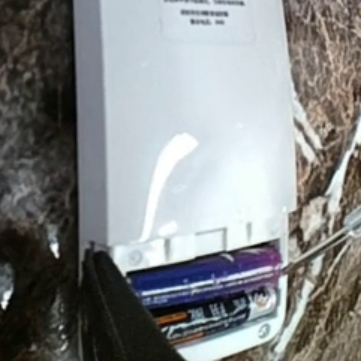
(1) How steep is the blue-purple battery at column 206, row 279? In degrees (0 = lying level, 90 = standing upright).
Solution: 1 deg
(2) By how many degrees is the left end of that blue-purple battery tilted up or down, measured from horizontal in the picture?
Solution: down by 12 deg
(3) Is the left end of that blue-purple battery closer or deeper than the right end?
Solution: closer
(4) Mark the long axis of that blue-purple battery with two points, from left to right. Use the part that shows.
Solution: column 129, row 293 and column 281, row 260
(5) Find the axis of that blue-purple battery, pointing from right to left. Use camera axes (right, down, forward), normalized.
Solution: [-0.82, 0.06, -0.57]
